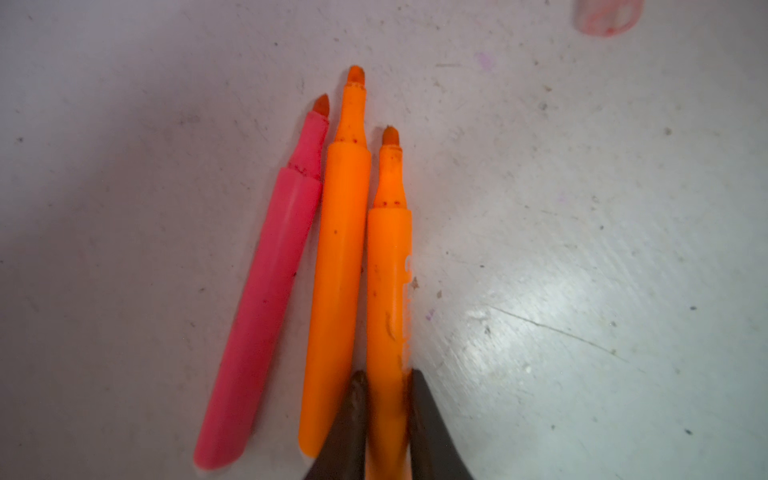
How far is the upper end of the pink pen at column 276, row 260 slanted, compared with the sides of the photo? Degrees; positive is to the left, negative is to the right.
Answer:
-17
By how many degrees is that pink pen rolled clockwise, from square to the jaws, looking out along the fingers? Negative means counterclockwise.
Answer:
20
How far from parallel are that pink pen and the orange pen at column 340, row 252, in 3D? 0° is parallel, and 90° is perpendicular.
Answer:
12 deg
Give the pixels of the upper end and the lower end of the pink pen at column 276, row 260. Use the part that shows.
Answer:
column 325, row 95 and column 213, row 470
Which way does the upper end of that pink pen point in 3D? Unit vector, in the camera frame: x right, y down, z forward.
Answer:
[0.31, -0.95, -0.02]
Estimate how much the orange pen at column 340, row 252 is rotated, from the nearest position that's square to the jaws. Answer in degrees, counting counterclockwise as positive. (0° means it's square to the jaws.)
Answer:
-6
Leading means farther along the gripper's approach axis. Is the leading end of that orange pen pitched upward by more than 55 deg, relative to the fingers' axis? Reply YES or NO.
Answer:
YES
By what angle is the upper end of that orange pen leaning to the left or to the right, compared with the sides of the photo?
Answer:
right by 5 deg
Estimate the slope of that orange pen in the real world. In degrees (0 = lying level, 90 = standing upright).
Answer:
0 deg
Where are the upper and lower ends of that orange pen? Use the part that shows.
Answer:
column 357, row 66 and column 321, row 457
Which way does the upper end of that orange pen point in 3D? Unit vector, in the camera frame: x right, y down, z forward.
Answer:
[0.10, -1.00, -0.02]
